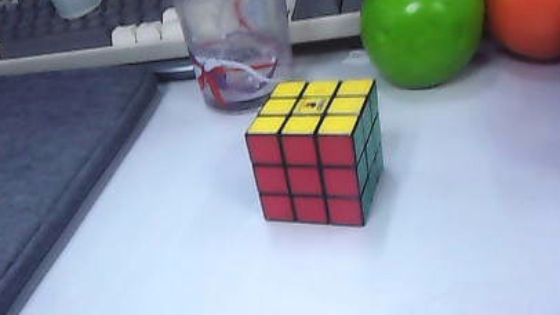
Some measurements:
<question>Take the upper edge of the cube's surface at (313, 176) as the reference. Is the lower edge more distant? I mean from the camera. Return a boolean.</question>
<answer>True</answer>
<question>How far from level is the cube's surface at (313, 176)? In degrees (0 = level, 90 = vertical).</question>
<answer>90 deg.</answer>
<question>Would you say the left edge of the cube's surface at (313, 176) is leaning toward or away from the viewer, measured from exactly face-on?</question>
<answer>Away.</answer>
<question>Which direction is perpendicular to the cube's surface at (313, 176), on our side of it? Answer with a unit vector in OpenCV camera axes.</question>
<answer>x=-0.30, y=0.56, z=-0.77</answer>
